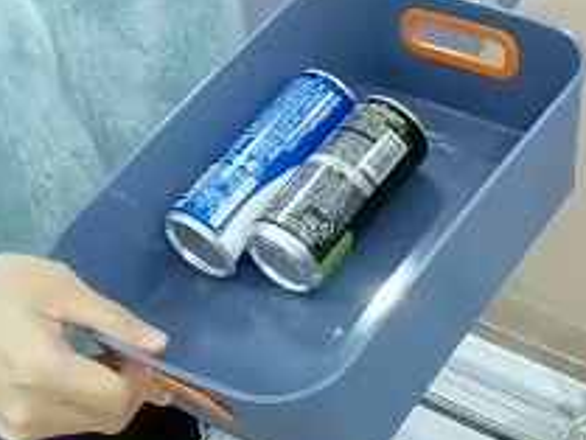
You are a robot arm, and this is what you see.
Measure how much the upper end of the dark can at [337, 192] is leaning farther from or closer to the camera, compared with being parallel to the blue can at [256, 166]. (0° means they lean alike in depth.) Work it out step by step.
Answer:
Ends: upper [408, 112]; lower [267, 275]
Axis, lower to upper (right, down, forward): (0.59, -0.69, 0.42)
Other ends: upper [334, 77]; lower [180, 256]
Other axis, lower to upper: (0.57, -0.71, 0.42)
Result: 0°.
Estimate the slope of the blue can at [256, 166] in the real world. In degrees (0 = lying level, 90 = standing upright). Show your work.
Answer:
Ends: upper [334, 77]; lower [180, 256]
Axis, lower to upper (right, down, forward): (0.57, -0.71, 0.42)
Up: (-0.18, -0.62, -0.77)
Result: 1°.
